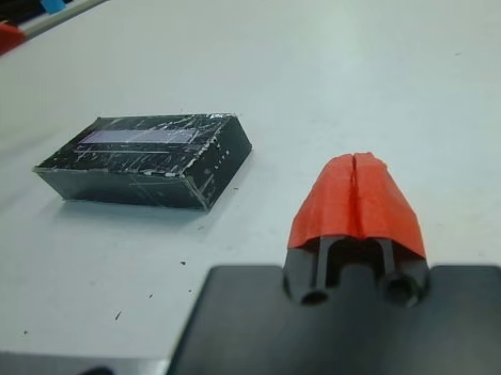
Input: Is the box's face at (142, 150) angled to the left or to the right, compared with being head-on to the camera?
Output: left
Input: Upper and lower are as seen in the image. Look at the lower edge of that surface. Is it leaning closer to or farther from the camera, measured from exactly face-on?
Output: closer
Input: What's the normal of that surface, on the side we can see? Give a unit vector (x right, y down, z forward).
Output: [-0.39, -0.69, -0.61]
